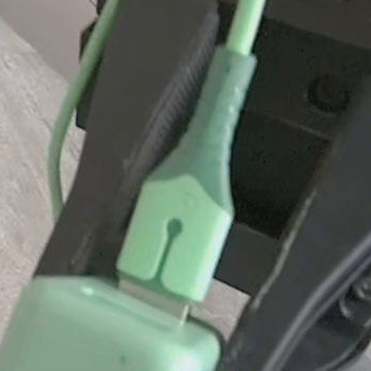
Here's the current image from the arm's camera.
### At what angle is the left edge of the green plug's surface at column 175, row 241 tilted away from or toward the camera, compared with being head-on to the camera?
4° away

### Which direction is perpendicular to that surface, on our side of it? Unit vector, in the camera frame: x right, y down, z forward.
x=-0.06, y=-0.15, z=-0.99

